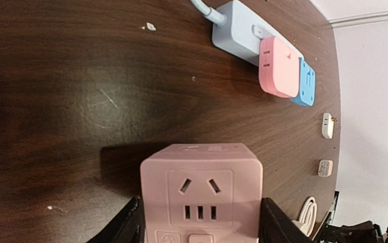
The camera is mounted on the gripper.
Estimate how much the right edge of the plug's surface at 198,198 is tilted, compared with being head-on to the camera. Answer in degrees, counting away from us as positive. -3
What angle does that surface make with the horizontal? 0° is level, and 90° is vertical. 45°
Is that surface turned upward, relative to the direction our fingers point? yes
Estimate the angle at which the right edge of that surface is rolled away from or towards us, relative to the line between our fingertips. 2° towards us
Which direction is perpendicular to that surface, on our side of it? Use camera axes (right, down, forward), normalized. [-0.08, -0.04, -1.00]
